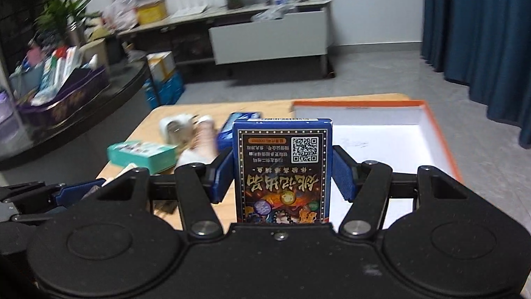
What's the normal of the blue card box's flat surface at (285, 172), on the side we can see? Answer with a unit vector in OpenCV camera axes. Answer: [-0.06, 0.17, -0.98]
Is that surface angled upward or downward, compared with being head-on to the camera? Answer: Down
